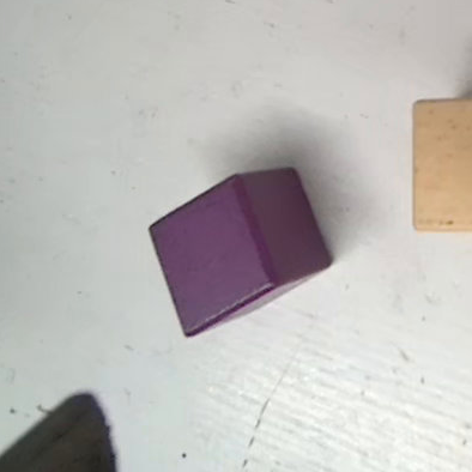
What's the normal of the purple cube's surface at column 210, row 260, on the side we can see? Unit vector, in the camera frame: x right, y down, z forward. x=-0.56, y=0.10, z=-0.82
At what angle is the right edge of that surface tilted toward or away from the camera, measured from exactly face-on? 36° toward the camera.
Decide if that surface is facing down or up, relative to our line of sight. Down.
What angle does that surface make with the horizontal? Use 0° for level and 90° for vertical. 1°.
